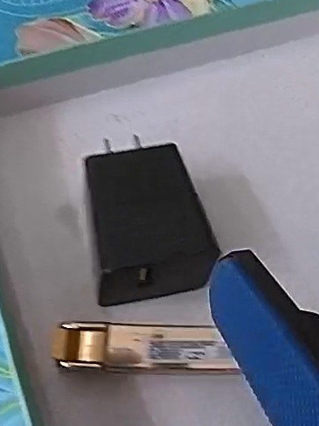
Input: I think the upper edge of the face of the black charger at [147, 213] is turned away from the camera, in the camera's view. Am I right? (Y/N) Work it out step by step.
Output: Normal (right, down, forward): (0.13, -0.55, -0.82)
Result: Y
